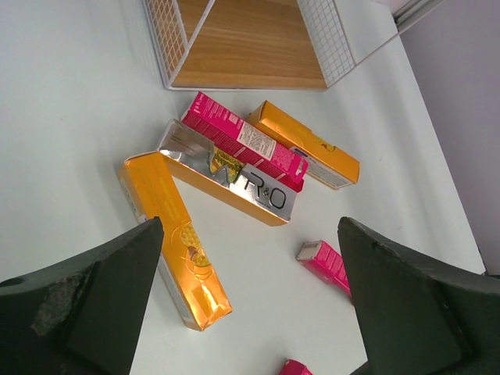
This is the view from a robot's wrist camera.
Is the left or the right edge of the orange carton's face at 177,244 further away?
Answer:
Right
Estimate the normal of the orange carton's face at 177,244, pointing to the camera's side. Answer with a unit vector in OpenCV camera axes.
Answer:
[0.47, -0.26, -0.84]
